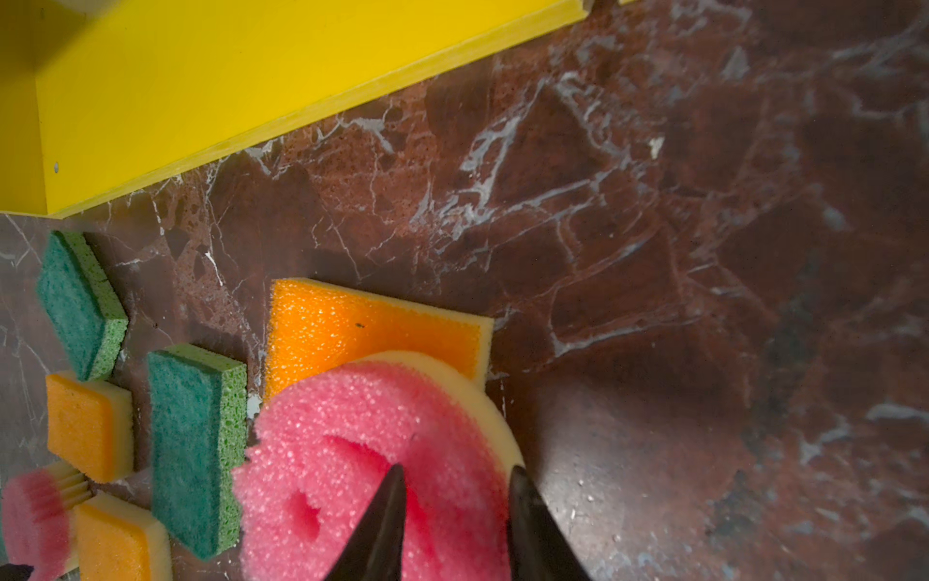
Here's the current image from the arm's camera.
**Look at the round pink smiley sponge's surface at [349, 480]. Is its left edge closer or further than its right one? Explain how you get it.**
Normal (right, down, forward): [-0.36, -0.01, -0.93]
Result: Further.

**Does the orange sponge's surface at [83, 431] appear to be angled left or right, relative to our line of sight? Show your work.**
Normal (right, down, forward): [-0.37, 0.06, -0.93]
Result: Left.

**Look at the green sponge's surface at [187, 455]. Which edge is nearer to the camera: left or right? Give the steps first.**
Normal (right, down, forward): [-0.40, 0.05, -0.92]
Result: Right.

